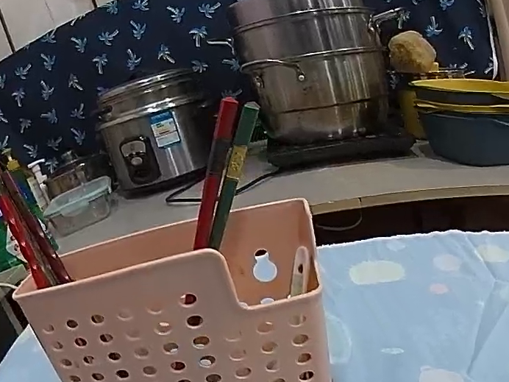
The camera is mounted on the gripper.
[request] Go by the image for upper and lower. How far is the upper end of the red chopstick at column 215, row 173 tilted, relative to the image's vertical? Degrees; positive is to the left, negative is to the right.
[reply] -12
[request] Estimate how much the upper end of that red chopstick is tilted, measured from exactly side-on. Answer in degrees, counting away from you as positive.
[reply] -15
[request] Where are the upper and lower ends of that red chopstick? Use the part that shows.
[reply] column 231, row 97 and column 199, row 250
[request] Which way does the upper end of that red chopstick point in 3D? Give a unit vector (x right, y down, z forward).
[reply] (0.23, -0.93, -0.28)
